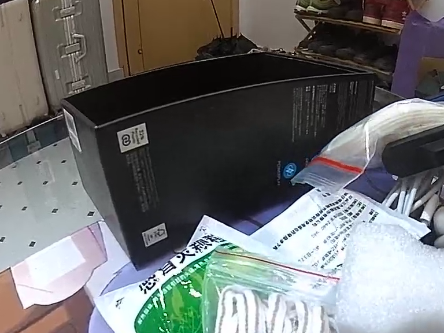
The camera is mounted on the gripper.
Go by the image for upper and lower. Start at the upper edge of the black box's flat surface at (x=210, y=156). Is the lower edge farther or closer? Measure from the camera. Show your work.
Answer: Normal (right, down, forward): (0.51, 0.32, -0.80)
Result: Farther
